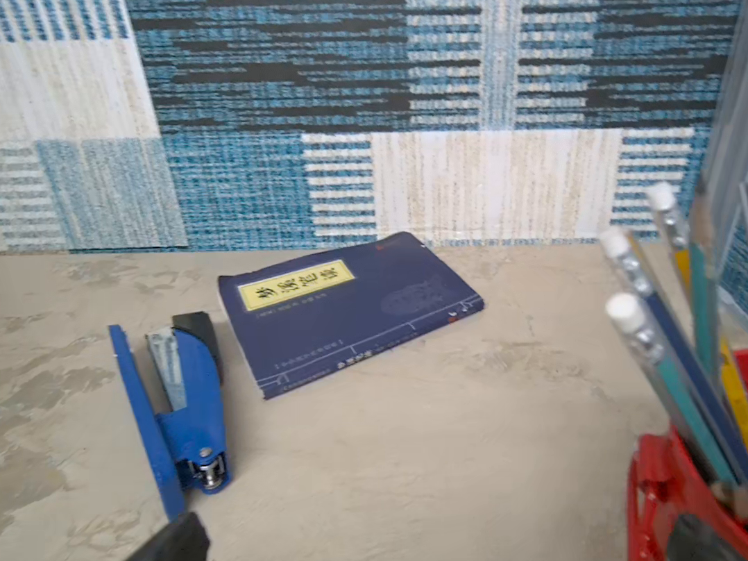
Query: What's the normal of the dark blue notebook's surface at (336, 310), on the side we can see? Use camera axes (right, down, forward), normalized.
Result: [-0.04, -0.83, -0.56]
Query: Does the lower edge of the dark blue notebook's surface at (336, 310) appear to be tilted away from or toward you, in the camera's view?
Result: Toward.
